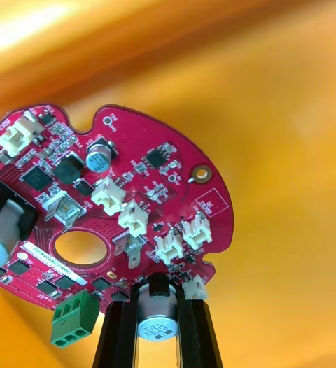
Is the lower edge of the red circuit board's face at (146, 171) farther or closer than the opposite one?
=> farther
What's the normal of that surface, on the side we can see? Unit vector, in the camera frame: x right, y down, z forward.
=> x=0.05, y=0.46, z=-0.89
